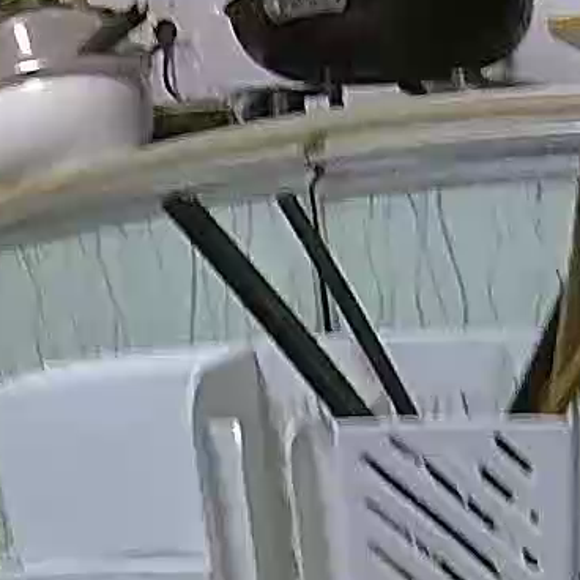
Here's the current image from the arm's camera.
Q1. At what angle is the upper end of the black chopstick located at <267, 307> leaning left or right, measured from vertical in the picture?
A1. 40 deg left.

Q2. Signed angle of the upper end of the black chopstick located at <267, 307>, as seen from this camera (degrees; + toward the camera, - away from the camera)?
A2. 1

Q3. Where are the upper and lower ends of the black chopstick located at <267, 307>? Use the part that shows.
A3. <170, 194> and <360, 423>

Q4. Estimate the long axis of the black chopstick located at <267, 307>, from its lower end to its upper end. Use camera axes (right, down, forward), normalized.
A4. (-0.61, -0.79, -0.02)

